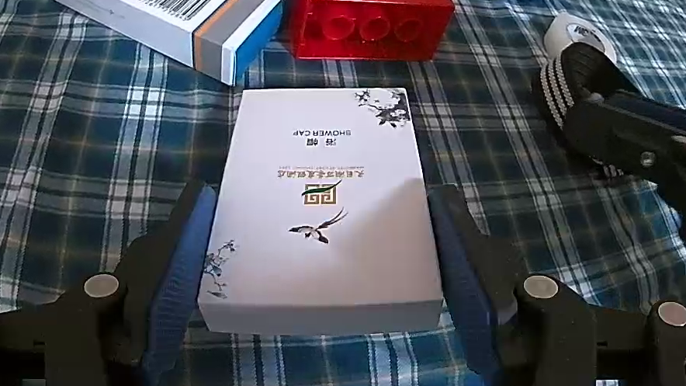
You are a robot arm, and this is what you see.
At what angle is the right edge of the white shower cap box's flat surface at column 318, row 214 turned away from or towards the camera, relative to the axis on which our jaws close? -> 1 degree towards
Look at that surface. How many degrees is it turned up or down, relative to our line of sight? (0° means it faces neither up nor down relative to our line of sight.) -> 37 degrees up
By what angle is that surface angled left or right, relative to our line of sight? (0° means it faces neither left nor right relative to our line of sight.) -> 0 degrees
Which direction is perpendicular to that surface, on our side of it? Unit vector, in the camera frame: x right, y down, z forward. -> x=0.03, y=-0.64, z=-0.76
